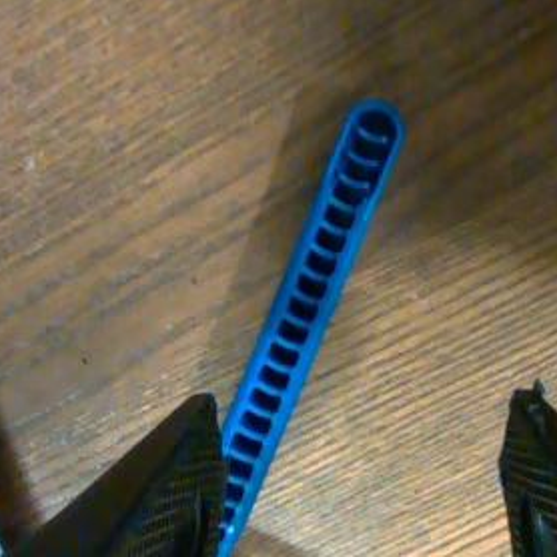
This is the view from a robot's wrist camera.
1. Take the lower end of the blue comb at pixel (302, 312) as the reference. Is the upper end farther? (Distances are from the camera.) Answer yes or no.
No.
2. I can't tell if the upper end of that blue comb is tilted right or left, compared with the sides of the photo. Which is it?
Right.
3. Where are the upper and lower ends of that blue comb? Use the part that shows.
(385, 103) and (209, 550)
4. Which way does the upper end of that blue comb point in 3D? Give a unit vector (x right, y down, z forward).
[0.35, -0.91, -0.24]
